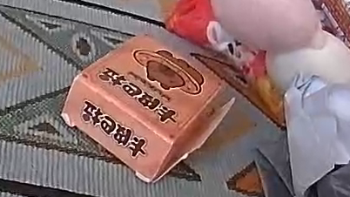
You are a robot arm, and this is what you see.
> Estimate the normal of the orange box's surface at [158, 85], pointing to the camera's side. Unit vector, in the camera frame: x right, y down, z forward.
x=0.42, y=-0.74, z=-0.52
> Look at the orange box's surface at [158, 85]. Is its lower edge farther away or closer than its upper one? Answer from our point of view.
Closer.
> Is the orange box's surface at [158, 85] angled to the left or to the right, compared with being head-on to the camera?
To the right.
